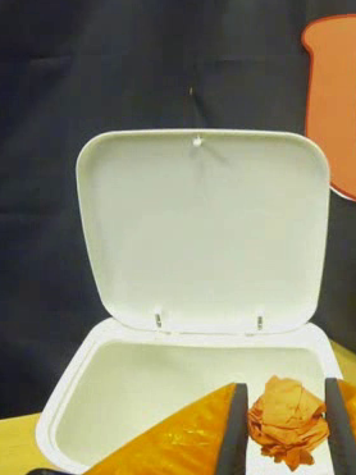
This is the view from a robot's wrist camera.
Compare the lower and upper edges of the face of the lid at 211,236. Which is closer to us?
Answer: the upper edge
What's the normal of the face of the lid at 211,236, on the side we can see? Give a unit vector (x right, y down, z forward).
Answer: x=-0.16, y=0.45, z=-0.88
